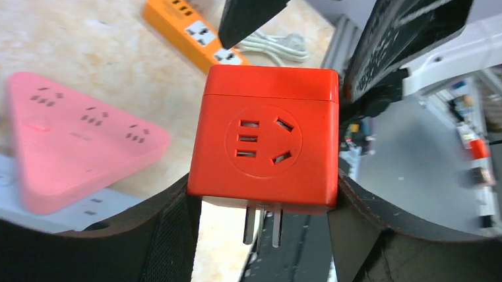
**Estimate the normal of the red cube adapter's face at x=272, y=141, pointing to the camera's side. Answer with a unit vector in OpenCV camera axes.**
(-0.09, -0.32, -0.94)

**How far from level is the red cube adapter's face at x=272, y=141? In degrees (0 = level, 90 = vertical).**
34°

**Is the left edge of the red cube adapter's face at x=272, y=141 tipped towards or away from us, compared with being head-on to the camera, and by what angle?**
1° away

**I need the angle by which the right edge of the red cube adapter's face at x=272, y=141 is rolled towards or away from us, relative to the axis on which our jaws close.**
3° towards

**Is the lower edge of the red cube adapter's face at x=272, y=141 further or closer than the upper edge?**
Closer

